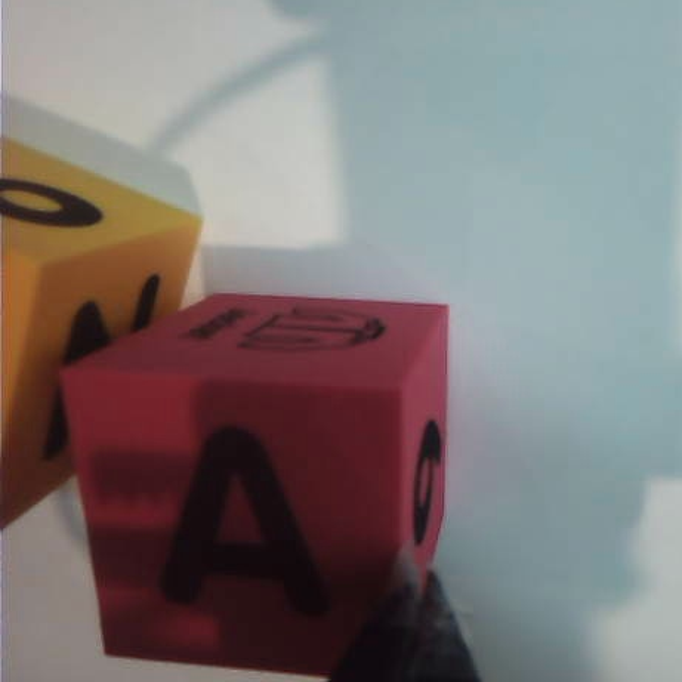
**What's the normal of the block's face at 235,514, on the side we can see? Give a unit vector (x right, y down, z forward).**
[-0.24, 0.29, -0.92]

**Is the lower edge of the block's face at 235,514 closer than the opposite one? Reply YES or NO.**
NO

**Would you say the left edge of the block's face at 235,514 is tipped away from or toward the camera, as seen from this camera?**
away

